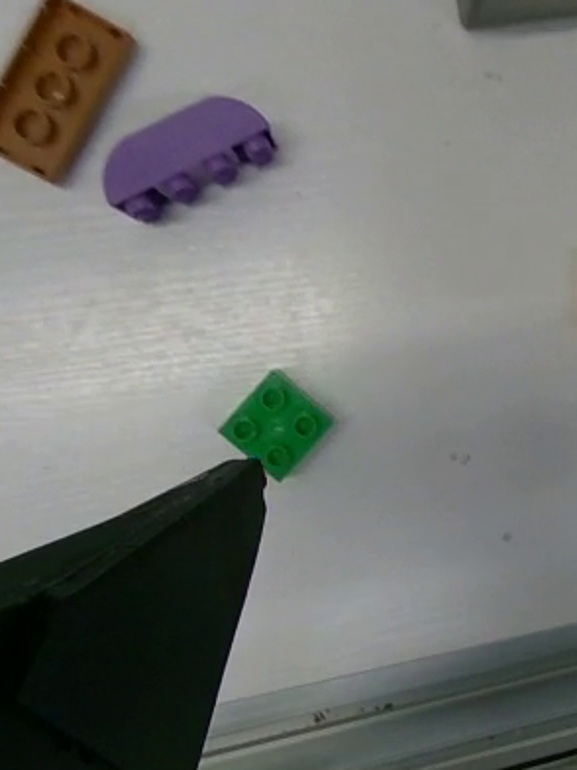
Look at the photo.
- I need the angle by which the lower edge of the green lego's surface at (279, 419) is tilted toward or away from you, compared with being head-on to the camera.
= away by 4 degrees
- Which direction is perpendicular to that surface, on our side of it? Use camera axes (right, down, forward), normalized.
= (-0.02, 0.03, -1.00)
